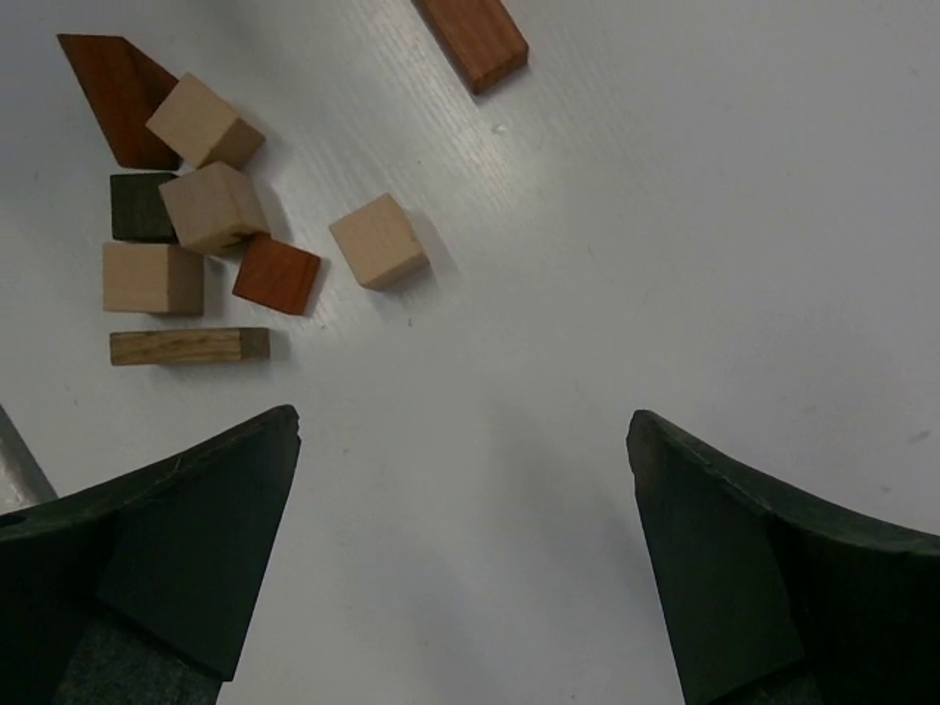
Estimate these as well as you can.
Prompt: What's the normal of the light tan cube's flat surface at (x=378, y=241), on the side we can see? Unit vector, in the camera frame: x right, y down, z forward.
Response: (-0.06, 0.04, -1.00)

